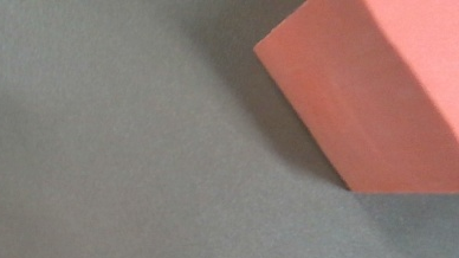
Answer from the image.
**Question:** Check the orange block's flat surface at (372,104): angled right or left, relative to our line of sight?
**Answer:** left

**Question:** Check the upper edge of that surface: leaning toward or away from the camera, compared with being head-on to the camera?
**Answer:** toward the camera

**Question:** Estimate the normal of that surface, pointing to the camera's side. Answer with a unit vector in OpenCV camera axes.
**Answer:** (-0.76, 0.59, -0.28)

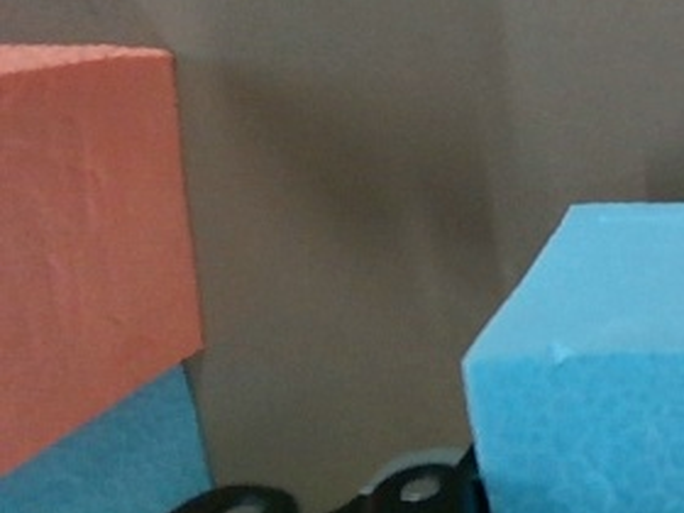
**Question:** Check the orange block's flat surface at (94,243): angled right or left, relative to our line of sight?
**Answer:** right

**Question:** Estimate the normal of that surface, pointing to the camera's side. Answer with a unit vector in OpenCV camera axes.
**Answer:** (0.87, 0.06, -0.49)

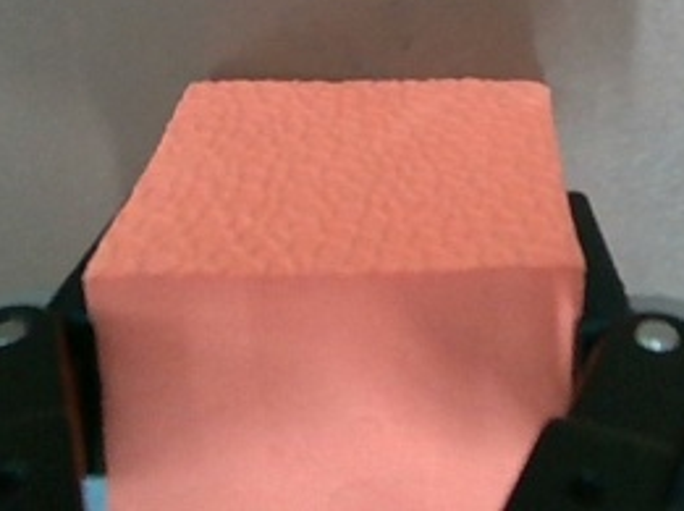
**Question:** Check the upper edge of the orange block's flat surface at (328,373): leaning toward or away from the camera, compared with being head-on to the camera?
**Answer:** toward the camera

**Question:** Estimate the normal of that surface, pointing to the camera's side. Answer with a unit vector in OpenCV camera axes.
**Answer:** (-0.04, 0.51, -0.86)

